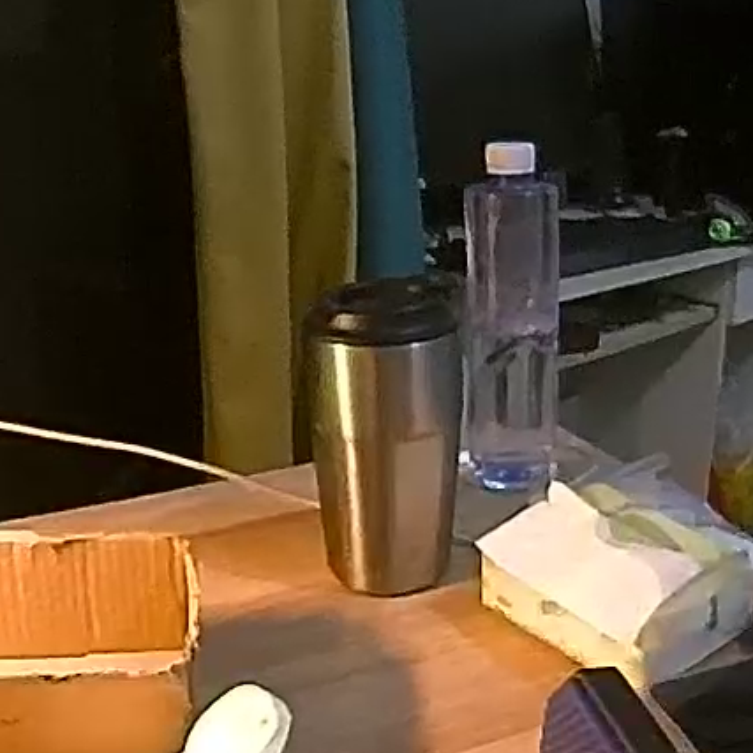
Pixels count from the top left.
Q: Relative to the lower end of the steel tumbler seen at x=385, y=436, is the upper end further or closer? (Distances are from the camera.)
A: Closer.
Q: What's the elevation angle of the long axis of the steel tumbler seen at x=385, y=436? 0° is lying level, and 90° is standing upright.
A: 89°.
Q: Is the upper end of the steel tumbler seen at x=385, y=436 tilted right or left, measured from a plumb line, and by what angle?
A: 0°.
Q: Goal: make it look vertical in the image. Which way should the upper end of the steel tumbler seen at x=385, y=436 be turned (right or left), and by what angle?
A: Turn it 1° right.
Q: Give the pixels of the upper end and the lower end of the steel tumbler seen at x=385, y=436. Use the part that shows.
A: x=382, y=278 and x=386, y=595
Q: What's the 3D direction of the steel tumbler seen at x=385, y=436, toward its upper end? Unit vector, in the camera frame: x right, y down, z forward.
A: [-0.02, -0.95, -0.32]
